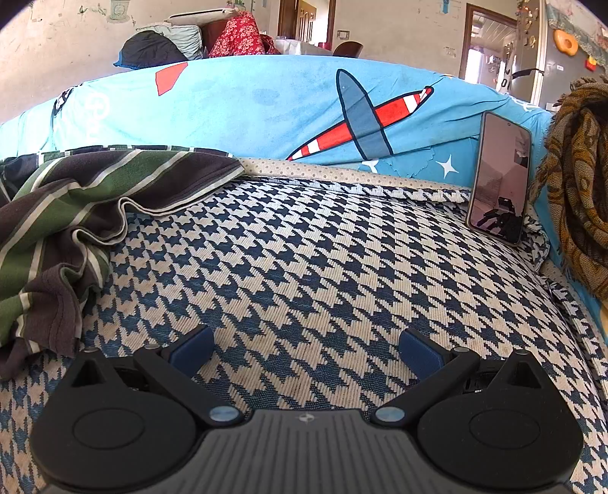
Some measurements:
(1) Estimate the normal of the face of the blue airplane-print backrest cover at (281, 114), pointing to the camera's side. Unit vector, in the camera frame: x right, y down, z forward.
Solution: x=-0.17, y=0.23, z=-0.96
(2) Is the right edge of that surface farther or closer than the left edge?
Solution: Closer
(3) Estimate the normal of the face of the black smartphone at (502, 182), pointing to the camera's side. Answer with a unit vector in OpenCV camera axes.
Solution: x=-0.23, y=-0.03, z=-0.97
